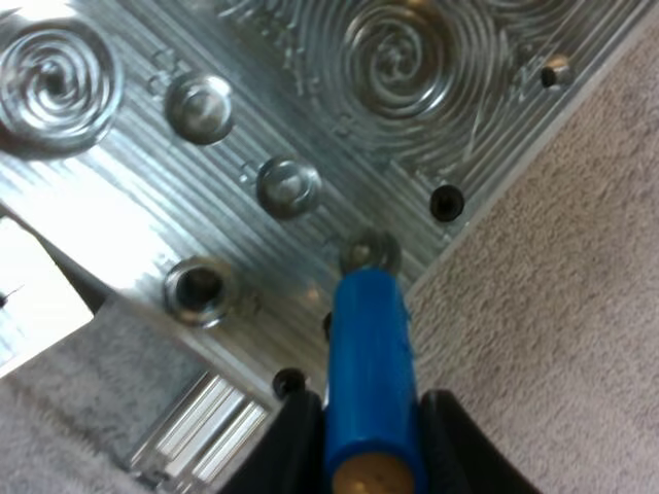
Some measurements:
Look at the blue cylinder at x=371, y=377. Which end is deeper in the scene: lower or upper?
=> The upper end.
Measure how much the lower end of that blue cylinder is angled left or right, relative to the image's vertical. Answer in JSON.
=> {"direction": "right", "degrees": 3}
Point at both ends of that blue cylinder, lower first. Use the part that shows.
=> x=376, y=493 and x=366, y=270
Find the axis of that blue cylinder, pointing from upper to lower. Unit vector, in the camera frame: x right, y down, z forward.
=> (-0.03, 0.40, -0.91)
